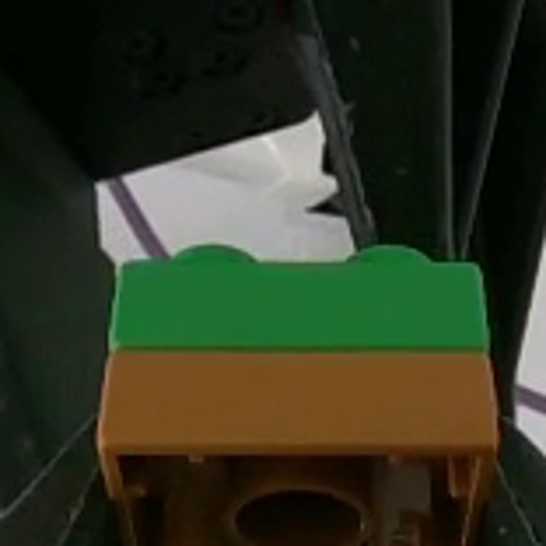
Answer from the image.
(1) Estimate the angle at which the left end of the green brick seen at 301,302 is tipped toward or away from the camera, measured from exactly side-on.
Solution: 1 degree away from the camera
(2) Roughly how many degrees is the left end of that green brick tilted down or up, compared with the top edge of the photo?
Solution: 0 degrees
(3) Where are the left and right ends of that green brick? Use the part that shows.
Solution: 113,302 and 488,303
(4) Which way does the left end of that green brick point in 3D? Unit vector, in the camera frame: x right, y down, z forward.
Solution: (-1.00, 0.00, 0.04)
